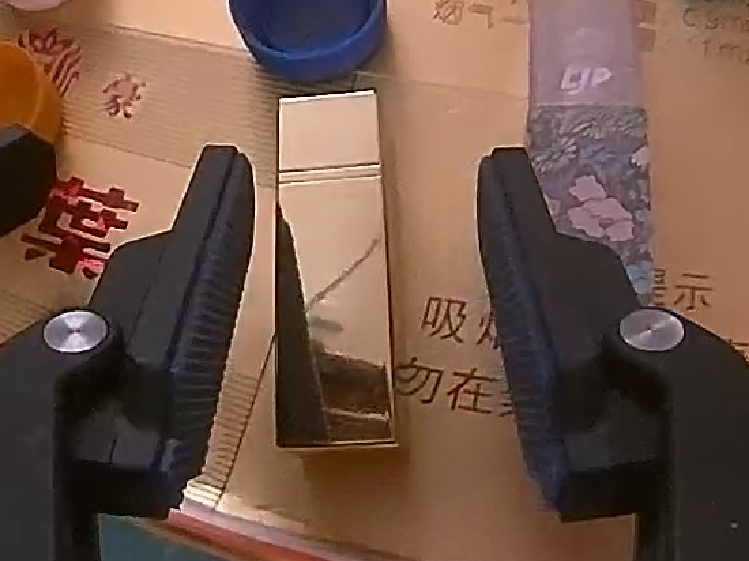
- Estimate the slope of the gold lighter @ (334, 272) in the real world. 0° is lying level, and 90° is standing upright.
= 1°
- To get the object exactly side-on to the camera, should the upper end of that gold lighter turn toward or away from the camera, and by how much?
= turn it toward the camera by 22°
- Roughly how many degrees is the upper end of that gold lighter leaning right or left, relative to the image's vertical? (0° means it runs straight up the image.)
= left by 2°
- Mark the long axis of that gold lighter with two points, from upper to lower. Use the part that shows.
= (328, 92) and (340, 450)
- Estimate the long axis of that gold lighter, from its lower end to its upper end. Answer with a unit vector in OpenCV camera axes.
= [-0.05, -0.94, 0.34]
